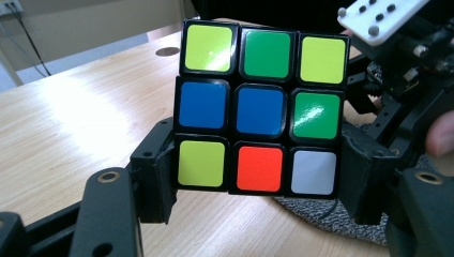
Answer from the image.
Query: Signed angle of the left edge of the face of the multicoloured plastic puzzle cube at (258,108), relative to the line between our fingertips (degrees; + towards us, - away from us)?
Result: -2
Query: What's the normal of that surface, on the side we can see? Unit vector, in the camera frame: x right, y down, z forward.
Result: x=-0.03, y=0.01, z=-1.00
